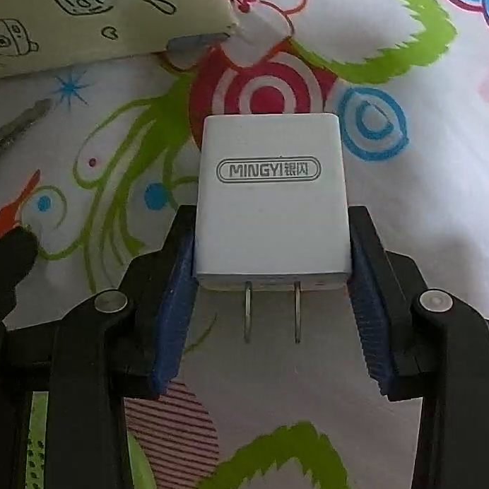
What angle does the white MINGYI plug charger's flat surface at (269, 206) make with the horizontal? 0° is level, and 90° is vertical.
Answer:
7 degrees
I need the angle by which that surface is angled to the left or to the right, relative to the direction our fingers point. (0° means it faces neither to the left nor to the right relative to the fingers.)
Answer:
1 degree to the left
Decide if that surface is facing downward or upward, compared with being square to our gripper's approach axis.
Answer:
Upward
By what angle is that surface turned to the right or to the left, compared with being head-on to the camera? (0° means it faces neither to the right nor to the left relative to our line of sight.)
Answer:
1 degree to the left
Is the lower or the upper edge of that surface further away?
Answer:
The upper edge
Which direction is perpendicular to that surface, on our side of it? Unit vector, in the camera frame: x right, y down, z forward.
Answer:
[-0.07, -0.19, -0.98]
